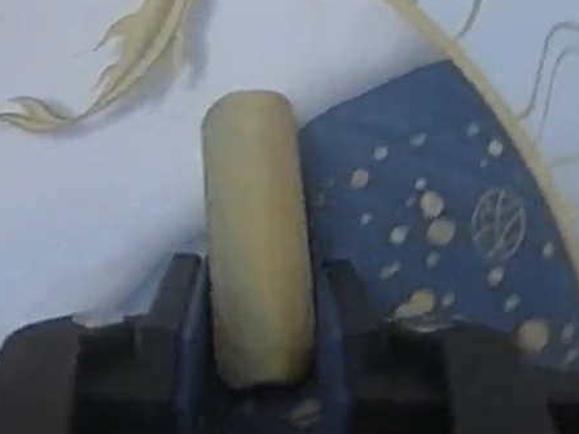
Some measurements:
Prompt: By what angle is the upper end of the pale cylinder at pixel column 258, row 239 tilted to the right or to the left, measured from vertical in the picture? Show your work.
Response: Ends: upper column 250, row 90; lower column 266, row 388
Result: To the left by 3°

